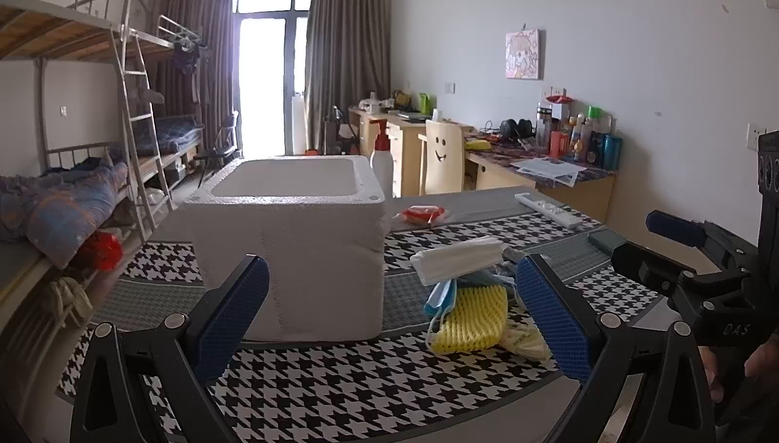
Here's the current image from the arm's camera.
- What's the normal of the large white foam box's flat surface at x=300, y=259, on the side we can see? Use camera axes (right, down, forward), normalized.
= (0.19, 0.42, -0.89)
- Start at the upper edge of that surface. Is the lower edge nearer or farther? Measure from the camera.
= Farther
